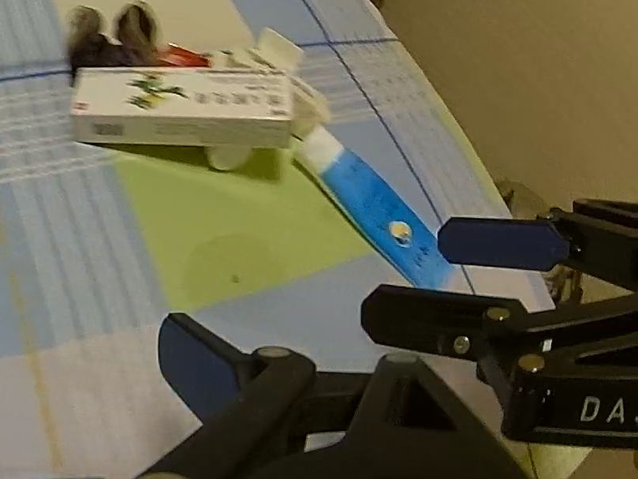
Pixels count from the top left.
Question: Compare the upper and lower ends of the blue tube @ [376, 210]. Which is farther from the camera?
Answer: The lower end.

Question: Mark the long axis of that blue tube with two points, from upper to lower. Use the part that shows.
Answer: [305, 137] and [443, 287]

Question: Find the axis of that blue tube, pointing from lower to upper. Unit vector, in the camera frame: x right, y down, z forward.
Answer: (-0.69, -0.67, -0.26)

